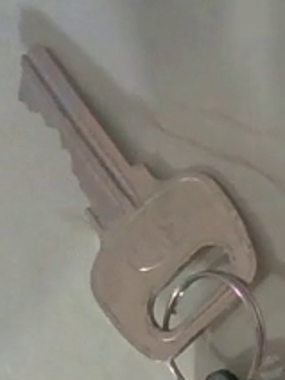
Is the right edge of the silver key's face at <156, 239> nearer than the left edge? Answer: Yes
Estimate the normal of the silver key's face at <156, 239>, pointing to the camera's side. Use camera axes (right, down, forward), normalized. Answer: x=-0.69, y=-0.03, z=-0.72
